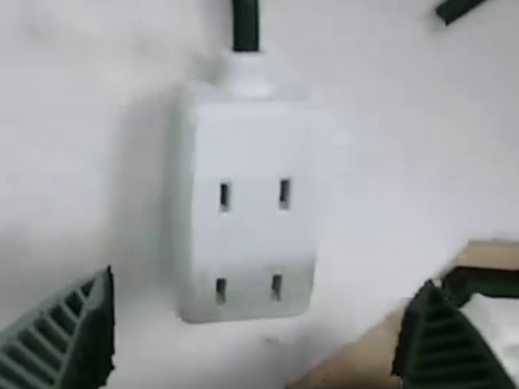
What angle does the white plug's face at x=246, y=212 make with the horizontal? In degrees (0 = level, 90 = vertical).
7 deg.
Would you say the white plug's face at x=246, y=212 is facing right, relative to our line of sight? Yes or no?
Yes.
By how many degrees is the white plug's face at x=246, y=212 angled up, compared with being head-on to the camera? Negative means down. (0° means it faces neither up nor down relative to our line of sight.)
-25
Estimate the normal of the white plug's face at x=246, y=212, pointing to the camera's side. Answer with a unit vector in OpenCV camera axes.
[0.27, 0.38, -0.88]
